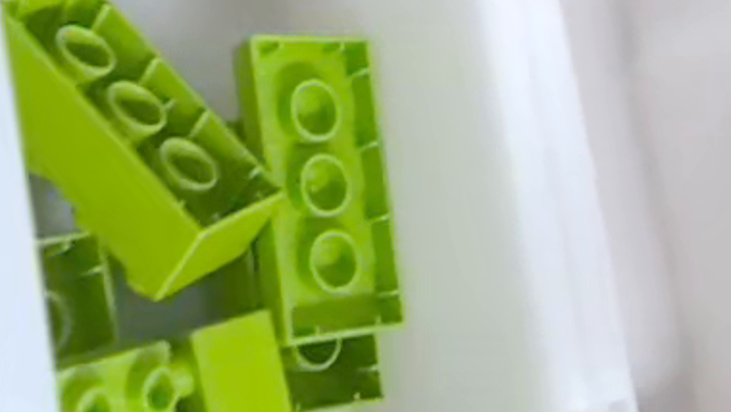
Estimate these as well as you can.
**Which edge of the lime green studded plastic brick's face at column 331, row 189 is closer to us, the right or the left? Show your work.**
Normal (right, down, forward): x=0.53, y=-0.13, z=-0.84
Result: Left.

